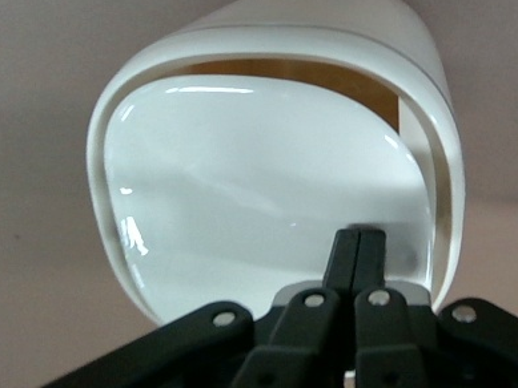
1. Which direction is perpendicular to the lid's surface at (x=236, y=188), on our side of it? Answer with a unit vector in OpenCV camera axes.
[-0.29, 0.56, -0.78]
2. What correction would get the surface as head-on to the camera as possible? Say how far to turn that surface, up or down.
turn it up by 35 degrees
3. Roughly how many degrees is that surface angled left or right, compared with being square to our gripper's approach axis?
left by 4 degrees
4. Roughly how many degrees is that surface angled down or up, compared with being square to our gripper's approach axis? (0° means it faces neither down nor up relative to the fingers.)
down by 14 degrees
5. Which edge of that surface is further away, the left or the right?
the left edge
